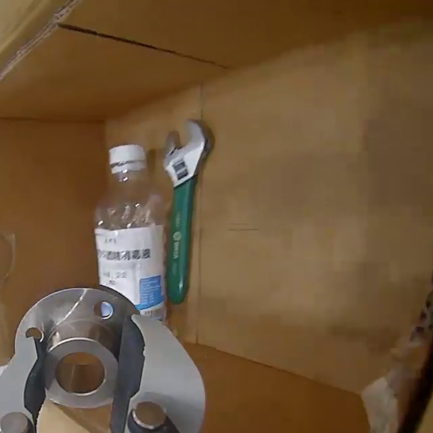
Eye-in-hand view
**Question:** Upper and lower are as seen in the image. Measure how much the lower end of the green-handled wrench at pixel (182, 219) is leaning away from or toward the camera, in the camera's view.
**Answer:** 5° away

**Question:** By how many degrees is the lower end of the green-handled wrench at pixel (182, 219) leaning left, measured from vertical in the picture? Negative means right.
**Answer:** 3

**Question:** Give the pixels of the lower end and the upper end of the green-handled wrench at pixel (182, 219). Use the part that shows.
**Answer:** (176, 304) and (187, 121)

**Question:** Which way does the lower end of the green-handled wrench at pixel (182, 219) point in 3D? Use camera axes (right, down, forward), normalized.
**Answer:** [-0.05, 1.00, 0.08]

